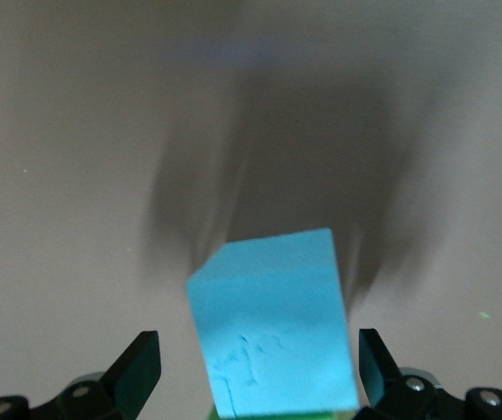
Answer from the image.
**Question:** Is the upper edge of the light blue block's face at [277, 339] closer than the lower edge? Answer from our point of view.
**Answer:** Yes.

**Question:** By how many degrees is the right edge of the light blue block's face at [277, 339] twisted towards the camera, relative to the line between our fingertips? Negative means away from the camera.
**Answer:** 9

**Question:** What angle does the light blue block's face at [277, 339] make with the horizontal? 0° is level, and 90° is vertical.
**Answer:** 3°.

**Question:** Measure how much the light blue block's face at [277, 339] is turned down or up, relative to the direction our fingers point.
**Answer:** Down by 3°.

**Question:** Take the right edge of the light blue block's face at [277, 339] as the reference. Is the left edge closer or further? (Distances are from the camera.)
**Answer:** Further.

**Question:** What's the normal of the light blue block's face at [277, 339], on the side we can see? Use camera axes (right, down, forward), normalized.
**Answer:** [-0.24, 0.16, -0.96]

